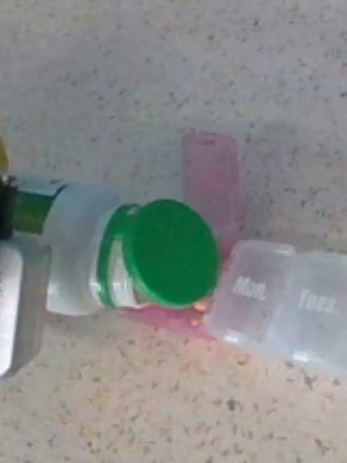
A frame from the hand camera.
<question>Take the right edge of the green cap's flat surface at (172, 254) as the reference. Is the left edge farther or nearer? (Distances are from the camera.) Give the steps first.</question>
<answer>Normal (right, down, forward): x=0.54, y=-0.05, z=-0.84
Result: nearer</answer>
